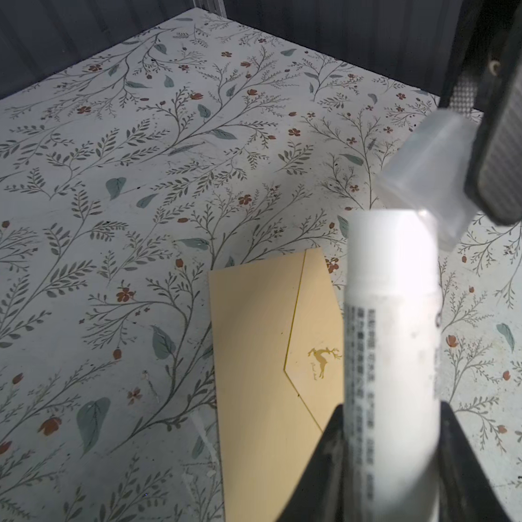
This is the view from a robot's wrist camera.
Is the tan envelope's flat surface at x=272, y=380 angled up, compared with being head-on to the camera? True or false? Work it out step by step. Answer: Normal (right, down, forward): (-0.17, -0.54, -0.83)
Result: true
